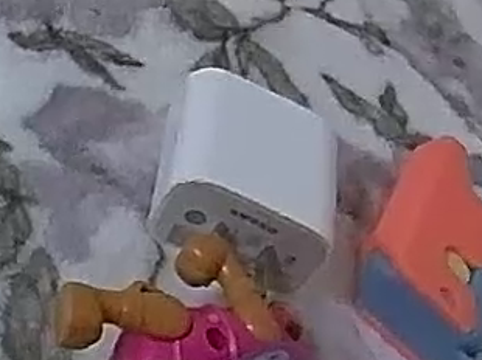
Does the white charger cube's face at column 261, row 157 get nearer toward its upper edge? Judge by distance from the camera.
No.
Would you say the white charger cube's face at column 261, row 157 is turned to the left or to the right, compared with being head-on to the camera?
Right.
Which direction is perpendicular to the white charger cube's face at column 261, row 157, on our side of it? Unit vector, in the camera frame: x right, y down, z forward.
x=0.40, y=-0.63, z=-0.67
